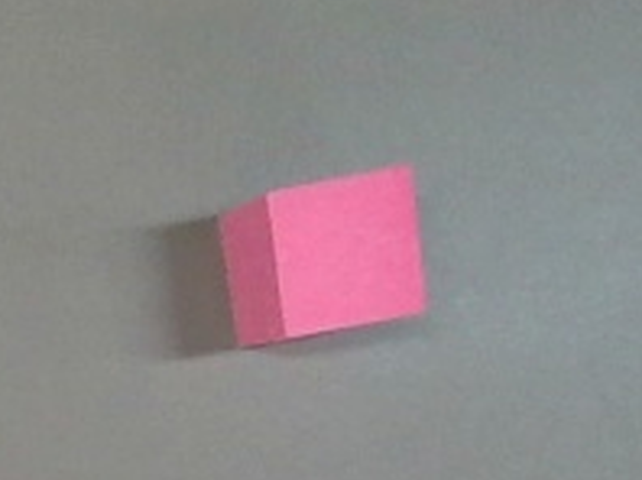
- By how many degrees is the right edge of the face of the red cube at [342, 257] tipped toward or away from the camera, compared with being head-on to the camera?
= away by 22 degrees
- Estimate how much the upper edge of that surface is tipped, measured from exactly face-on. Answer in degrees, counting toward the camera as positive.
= -7
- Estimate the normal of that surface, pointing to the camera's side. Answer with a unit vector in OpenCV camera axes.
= [0.35, -0.12, -0.93]
